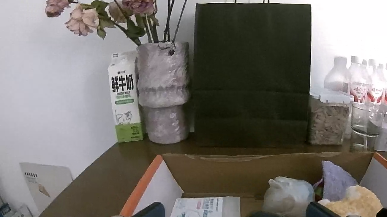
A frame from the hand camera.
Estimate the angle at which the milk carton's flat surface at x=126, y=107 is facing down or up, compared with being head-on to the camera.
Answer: 12° down
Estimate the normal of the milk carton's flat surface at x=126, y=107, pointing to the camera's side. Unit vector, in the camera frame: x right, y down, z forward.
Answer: x=0.04, y=0.20, z=-0.98
